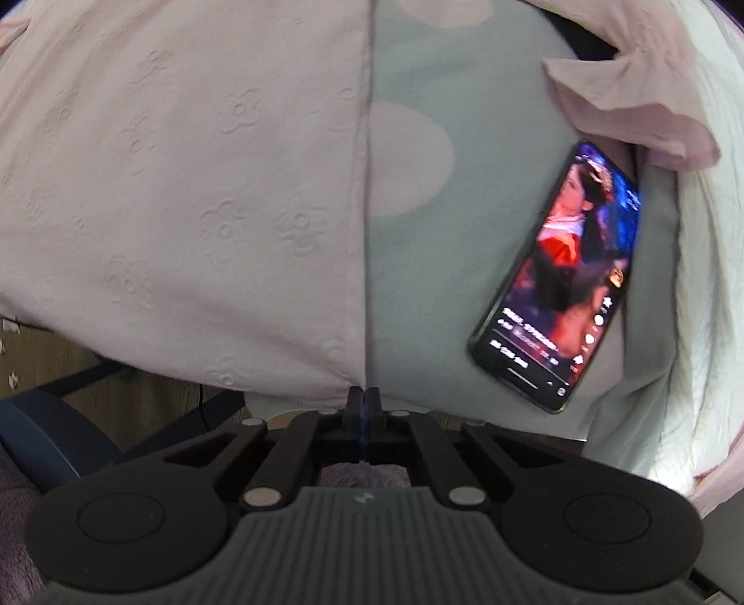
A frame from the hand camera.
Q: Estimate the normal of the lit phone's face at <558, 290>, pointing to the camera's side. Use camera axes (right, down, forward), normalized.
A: (0.01, -0.03, -1.00)
